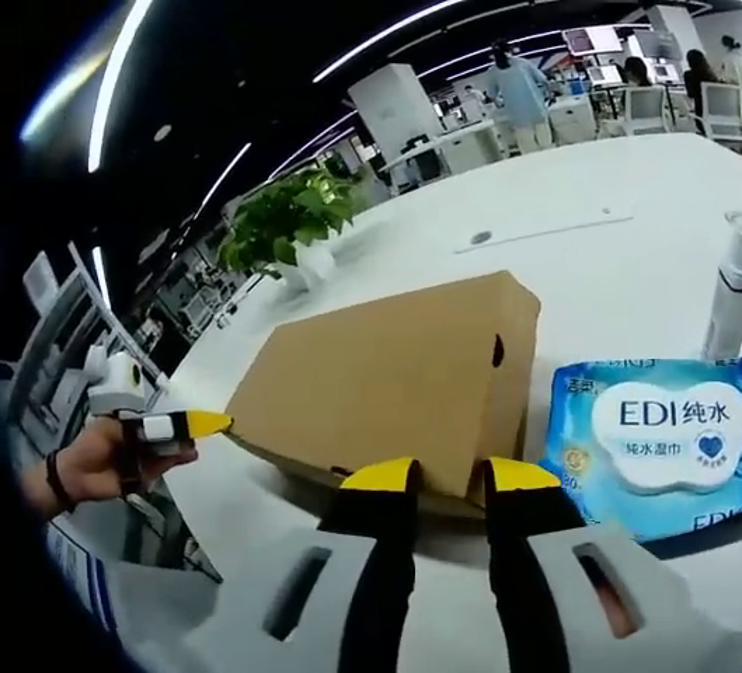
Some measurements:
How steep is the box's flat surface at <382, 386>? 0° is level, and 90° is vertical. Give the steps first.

Normal (right, down, forward): (-0.58, -0.60, -0.55)
Up: (-0.55, -0.68, -0.49)
Result: 5°

